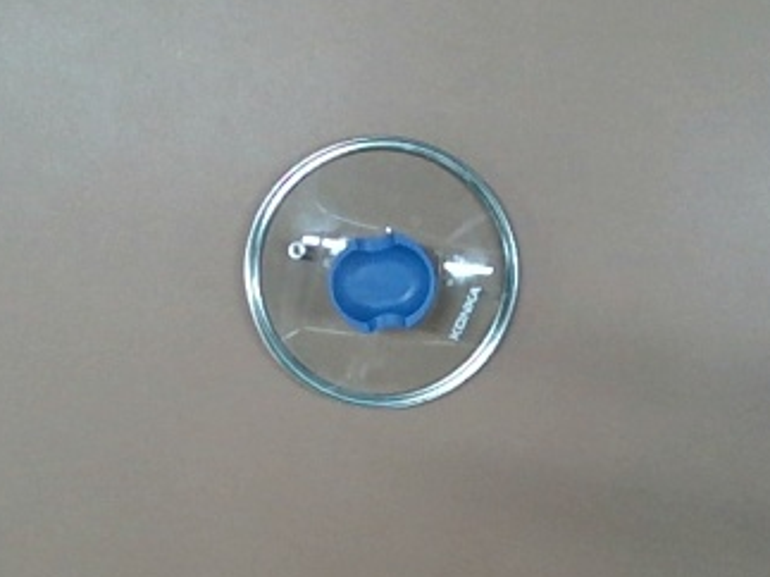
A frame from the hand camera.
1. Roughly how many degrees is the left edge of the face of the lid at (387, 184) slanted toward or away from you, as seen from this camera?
0°
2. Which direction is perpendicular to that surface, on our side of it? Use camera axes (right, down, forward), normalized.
(-0.01, 0.10, -1.00)
